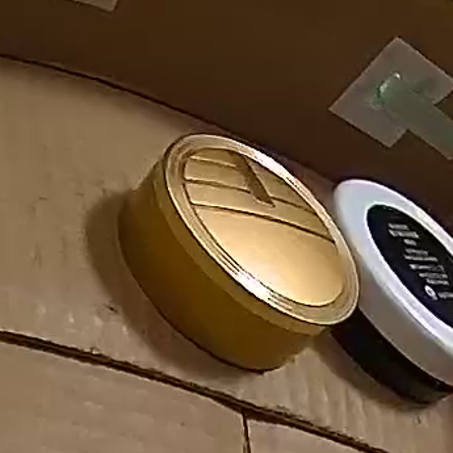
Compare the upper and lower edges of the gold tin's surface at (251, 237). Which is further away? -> The upper edge.
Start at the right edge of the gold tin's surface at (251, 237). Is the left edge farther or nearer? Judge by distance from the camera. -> Nearer.
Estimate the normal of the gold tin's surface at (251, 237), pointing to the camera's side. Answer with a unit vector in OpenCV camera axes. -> (0.54, -0.57, -0.62)
